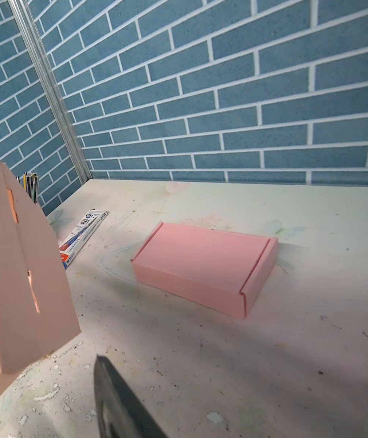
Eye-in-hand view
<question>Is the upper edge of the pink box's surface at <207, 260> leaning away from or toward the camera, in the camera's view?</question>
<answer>away</answer>
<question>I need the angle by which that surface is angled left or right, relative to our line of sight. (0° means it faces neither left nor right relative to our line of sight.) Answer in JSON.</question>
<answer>{"direction": "left", "degrees": 7}</answer>
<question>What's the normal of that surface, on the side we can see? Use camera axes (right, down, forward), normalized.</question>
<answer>(-0.15, -0.80, -0.58)</answer>
